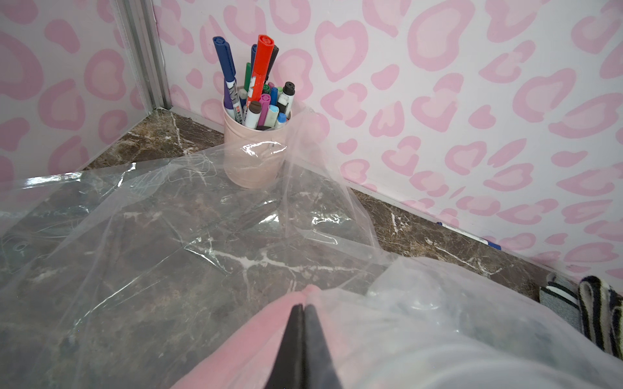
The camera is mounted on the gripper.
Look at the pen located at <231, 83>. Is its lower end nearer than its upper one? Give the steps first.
Ends: lower <240, 123>; upper <220, 36>
Axis, upper to lower (right, down, forward): x=-0.11, y=0.45, z=0.89
Result: no

